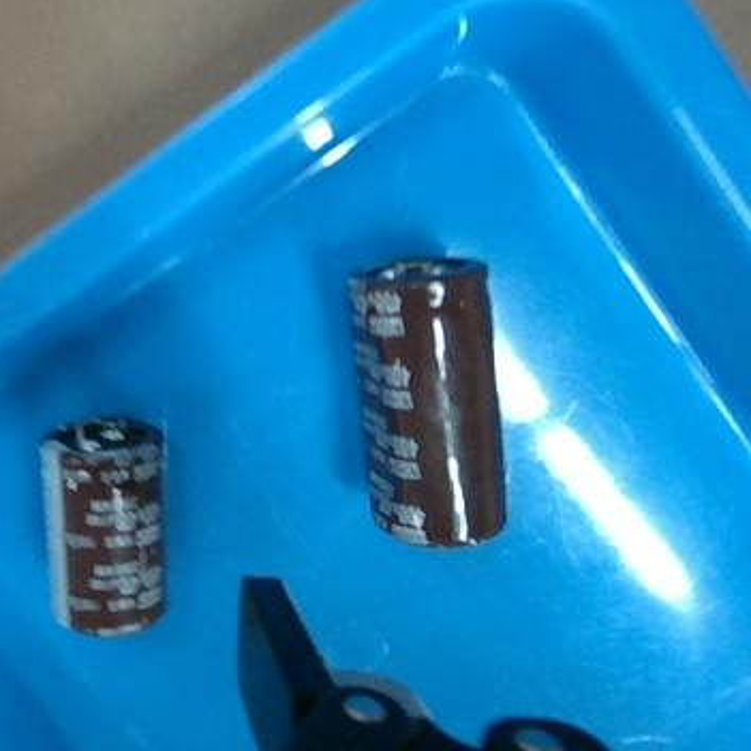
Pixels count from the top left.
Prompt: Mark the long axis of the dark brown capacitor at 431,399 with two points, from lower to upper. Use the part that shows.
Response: 440,544 and 422,258

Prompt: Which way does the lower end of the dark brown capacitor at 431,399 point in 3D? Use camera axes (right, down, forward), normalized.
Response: [0.06, 0.95, 0.31]

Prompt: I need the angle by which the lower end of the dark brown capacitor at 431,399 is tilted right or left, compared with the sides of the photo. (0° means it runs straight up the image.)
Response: 4 degrees right

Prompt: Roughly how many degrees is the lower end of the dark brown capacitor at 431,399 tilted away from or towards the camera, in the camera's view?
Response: 20 degrees away from the camera

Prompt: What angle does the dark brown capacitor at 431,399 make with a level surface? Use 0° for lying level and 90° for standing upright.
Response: 3 degrees

